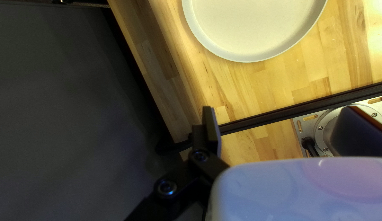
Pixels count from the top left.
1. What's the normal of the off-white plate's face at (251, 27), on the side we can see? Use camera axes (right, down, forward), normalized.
x=-0.17, y=0.39, z=-0.90
